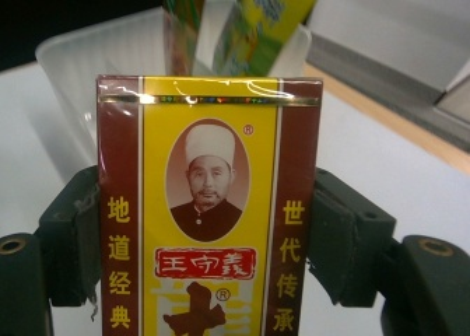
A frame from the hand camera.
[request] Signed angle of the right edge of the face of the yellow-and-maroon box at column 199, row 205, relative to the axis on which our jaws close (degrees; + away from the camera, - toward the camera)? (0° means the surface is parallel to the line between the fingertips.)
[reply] -1
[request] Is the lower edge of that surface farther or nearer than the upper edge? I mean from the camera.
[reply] farther
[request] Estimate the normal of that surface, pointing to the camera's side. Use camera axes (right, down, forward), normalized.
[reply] (0.19, 0.14, -0.97)
